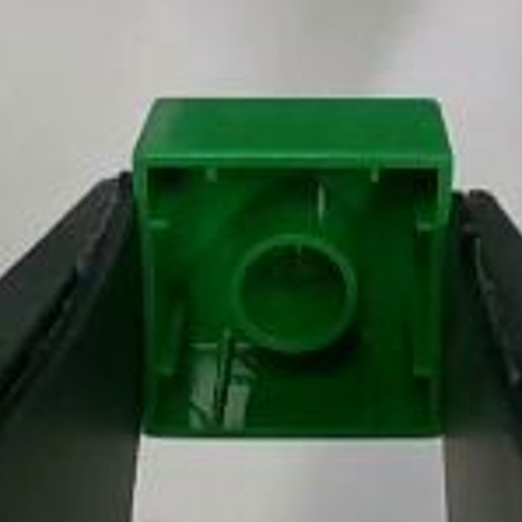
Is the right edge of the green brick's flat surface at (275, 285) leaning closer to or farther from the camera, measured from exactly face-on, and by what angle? Farther from the camera by 2 degrees
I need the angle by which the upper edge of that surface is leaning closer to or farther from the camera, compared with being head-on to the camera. Closer to the camera by 18 degrees
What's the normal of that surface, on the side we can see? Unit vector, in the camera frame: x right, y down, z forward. [0.03, 0.30, -0.95]
